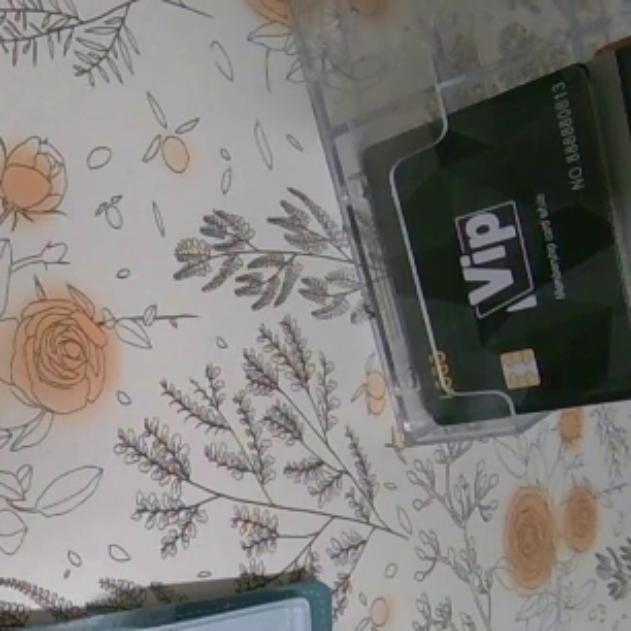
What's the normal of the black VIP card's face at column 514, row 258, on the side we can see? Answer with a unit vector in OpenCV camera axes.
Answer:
(-0.31, 0.09, -0.95)
